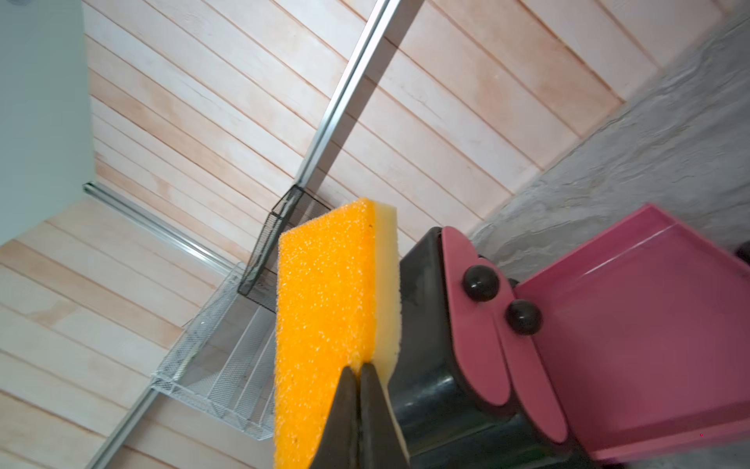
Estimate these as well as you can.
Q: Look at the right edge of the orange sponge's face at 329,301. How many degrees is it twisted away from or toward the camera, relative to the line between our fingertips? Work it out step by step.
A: Normal (right, down, forward): (-0.67, -0.22, -0.71)
Line between the fingertips: (1.00, 0.01, 0.05)
Result: Toward by 45 degrees.
